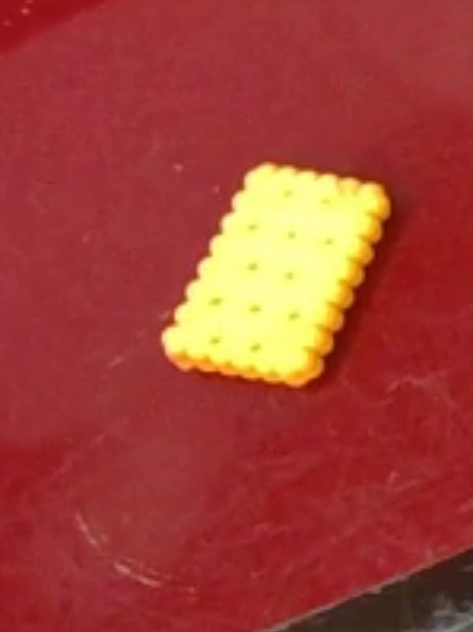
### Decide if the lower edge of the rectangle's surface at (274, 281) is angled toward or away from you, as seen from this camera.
Toward me.

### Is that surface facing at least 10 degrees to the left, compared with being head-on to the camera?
Yes.

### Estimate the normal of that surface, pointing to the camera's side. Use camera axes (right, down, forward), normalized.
[-0.47, -0.36, -0.80]

